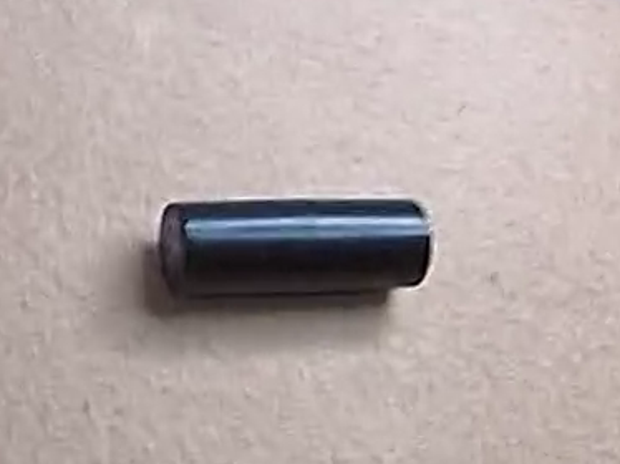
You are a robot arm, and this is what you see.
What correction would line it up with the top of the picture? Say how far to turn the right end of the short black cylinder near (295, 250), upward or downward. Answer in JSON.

{"turn": "none", "degrees": 0}

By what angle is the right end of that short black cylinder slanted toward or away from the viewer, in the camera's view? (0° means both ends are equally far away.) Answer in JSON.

{"direction": "away", "degrees": 25}

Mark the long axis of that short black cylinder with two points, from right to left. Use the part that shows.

(430, 251) and (158, 250)

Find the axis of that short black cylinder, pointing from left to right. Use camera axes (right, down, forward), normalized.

(0.90, 0.00, 0.43)

